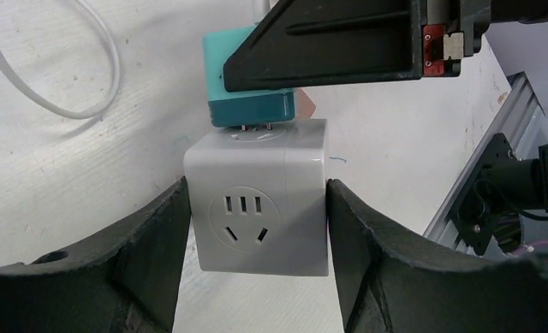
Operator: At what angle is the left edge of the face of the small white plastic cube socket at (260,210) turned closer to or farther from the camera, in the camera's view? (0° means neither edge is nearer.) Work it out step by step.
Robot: Normal (right, down, forward): [-0.17, 0.24, -0.95]
Result: farther from the camera by 13 degrees
